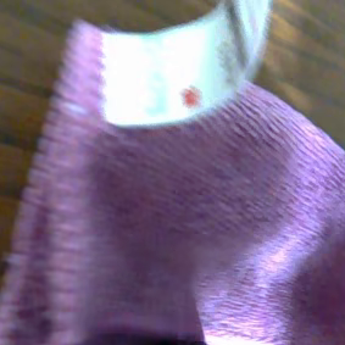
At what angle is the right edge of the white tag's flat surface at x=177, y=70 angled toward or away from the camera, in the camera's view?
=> 28° away from the camera.
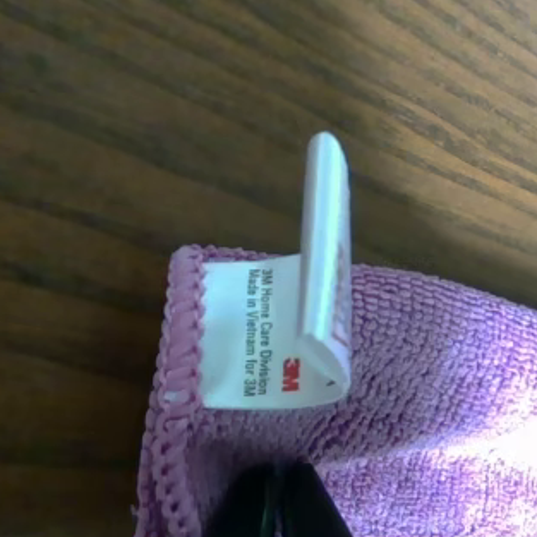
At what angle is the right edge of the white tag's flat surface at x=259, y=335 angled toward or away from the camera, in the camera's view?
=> 1° away from the camera.
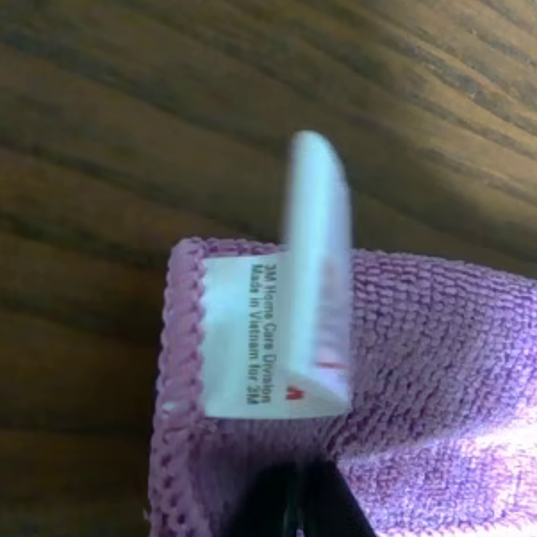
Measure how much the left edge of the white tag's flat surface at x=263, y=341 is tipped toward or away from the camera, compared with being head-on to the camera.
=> 6° toward the camera.
